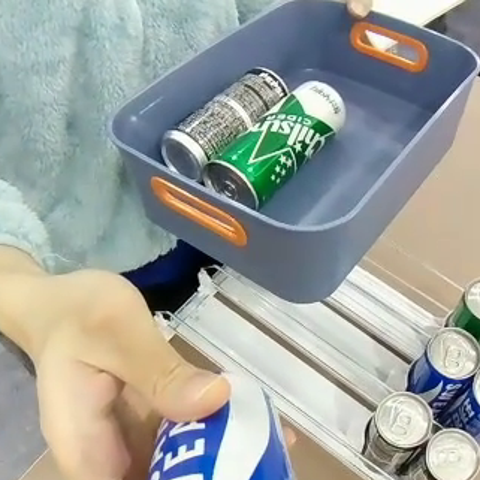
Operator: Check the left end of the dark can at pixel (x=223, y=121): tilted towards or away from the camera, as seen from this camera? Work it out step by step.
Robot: Ends: left (x=168, y=167); right (x=279, y=77)
Axis, right to left (right, down, forward): [-0.63, 0.64, -0.44]
Result: Towards the camera.
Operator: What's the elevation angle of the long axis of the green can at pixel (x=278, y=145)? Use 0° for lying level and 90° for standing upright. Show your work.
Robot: Ends: right (x=336, y=92); left (x=221, y=199)
Axis, left to right (right, down, forward): [0.63, -0.66, 0.41]
Up: [-0.06, -0.60, -0.80]
Result: 2°.
